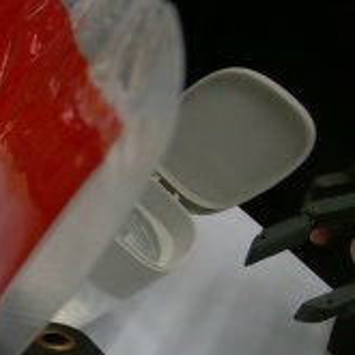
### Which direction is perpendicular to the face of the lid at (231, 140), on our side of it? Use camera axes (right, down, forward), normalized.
(-0.39, 0.27, -0.88)

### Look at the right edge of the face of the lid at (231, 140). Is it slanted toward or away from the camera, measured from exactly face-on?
Toward the camera

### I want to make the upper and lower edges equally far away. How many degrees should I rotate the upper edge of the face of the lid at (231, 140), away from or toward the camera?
Turn it away from the camera by 14°

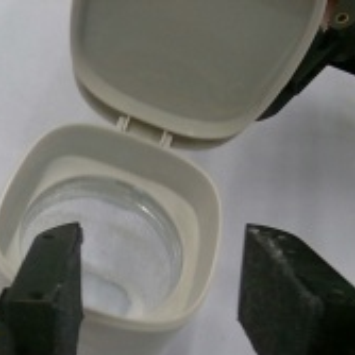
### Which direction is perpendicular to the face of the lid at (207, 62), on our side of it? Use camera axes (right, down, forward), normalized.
(-0.30, 0.70, -0.65)

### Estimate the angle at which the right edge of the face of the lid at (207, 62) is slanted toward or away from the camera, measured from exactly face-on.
Toward the camera by 17°

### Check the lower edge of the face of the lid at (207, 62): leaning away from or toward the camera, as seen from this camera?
Away from the camera

